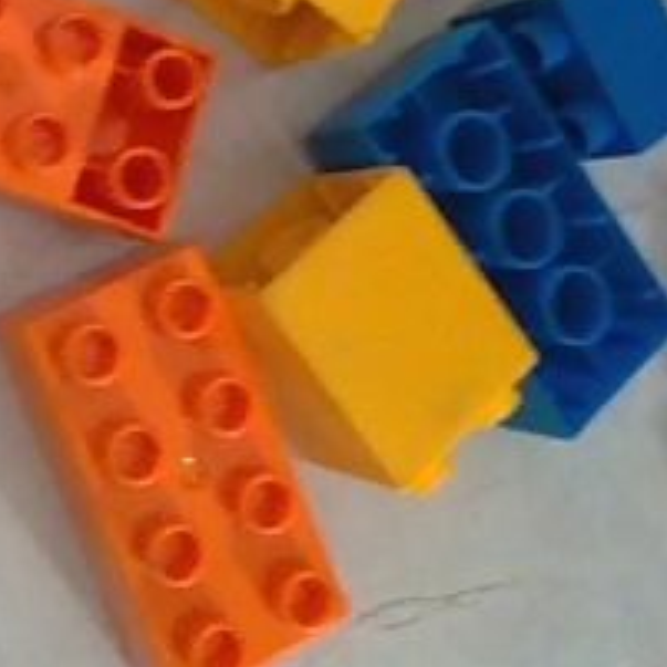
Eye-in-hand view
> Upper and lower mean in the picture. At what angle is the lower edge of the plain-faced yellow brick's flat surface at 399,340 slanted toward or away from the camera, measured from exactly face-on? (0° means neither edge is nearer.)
4 degrees away from the camera
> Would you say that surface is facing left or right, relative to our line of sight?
right
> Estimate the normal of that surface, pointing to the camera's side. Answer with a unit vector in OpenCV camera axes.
x=0.49, y=0.05, z=-0.87
